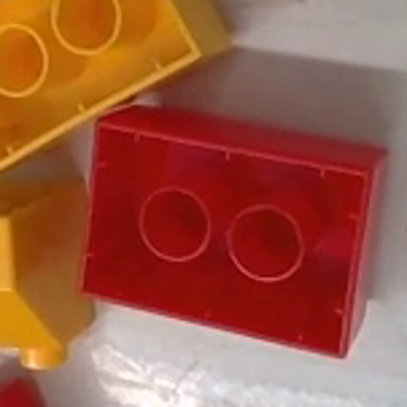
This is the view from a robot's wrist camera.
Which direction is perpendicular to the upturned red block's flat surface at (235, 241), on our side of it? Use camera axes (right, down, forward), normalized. [-0.31, 0.18, -0.93]
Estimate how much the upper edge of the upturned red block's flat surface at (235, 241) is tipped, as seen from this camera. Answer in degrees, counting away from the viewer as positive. -13
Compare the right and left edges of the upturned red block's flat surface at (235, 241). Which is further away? Left
